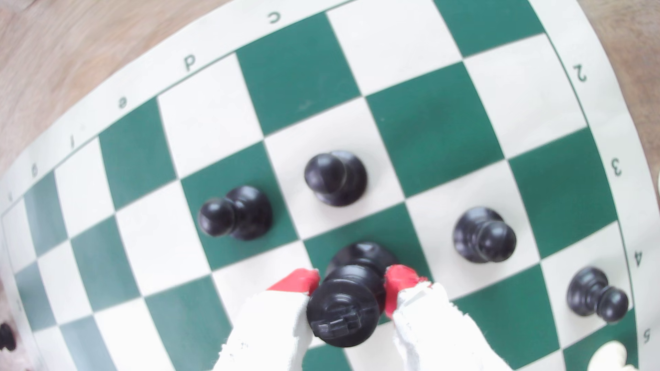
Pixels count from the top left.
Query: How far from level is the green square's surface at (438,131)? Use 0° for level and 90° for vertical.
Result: 0 degrees.
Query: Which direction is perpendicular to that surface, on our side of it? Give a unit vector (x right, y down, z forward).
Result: x=-0.18, y=-0.02, z=-0.98
